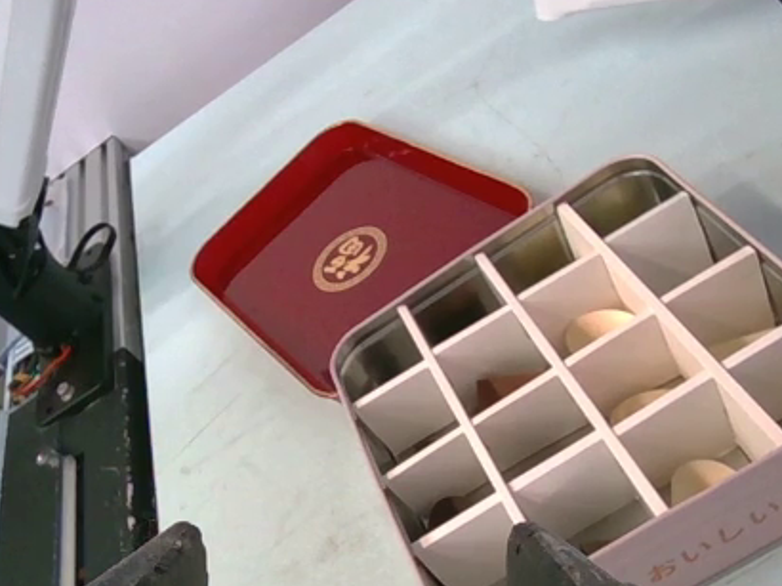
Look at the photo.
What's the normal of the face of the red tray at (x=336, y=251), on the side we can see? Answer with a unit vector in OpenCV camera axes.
[-0.47, -0.64, -0.61]
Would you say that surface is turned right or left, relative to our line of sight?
Left
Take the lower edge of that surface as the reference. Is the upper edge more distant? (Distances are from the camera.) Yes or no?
Yes
